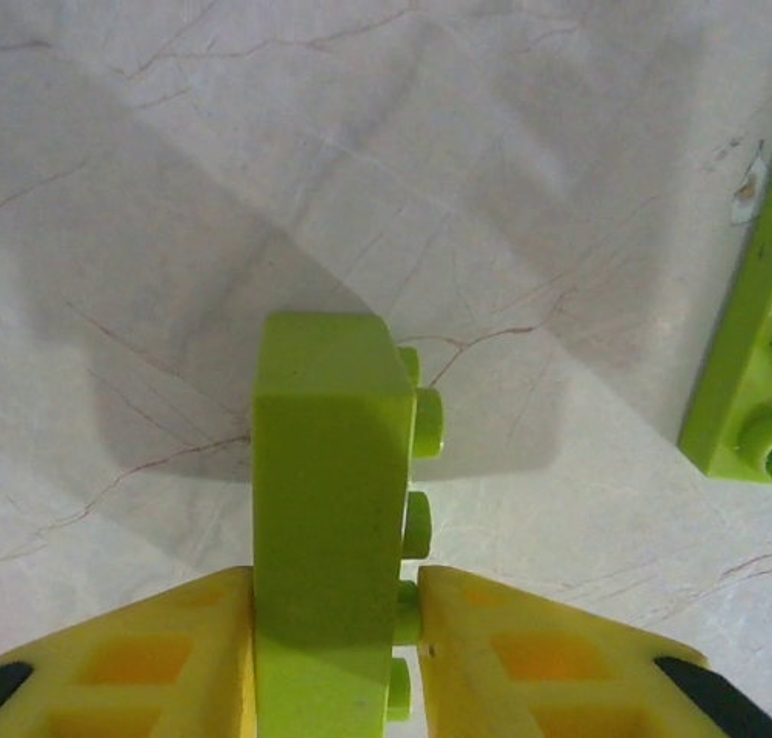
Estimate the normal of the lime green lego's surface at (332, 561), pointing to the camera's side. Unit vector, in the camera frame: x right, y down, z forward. x=0.12, y=0.35, z=-0.93
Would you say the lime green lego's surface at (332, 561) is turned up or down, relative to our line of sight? down
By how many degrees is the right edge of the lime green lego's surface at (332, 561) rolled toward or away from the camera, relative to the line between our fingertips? 2° away
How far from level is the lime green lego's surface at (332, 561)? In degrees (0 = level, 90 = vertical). 4°
